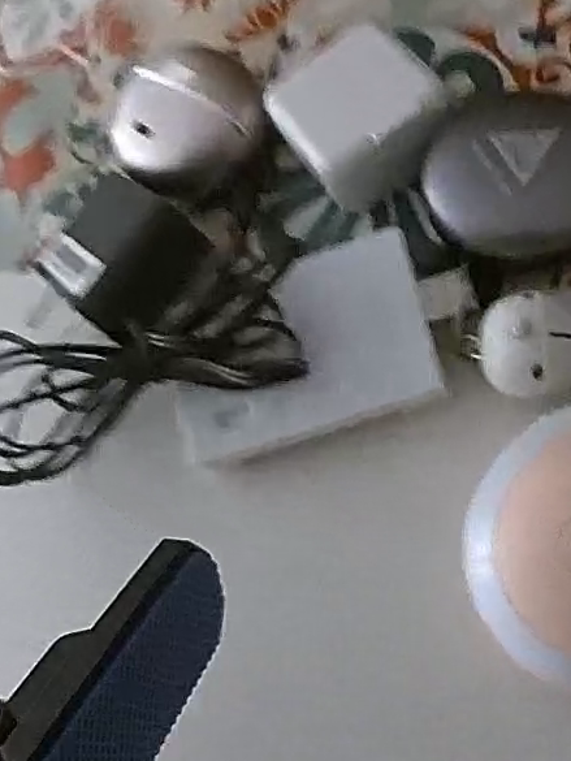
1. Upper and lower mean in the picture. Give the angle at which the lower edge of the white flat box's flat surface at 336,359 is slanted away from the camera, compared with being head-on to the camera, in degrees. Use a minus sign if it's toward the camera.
-15
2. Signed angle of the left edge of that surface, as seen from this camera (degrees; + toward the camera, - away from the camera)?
-21
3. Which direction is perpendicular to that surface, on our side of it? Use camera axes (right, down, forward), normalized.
[-0.40, -0.23, -0.89]
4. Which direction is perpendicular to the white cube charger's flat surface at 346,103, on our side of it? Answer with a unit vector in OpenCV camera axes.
[-0.40, -0.26, -0.88]
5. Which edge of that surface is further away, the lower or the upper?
The upper edge.
